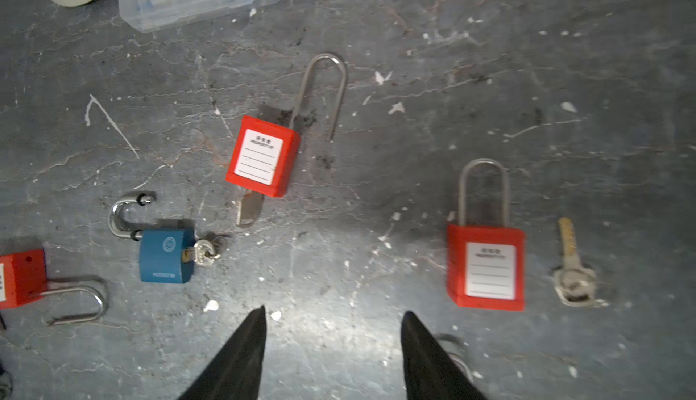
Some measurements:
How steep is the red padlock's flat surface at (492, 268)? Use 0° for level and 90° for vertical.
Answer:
1°
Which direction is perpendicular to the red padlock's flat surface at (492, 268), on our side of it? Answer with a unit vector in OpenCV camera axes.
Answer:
[-0.07, 0.04, -1.00]
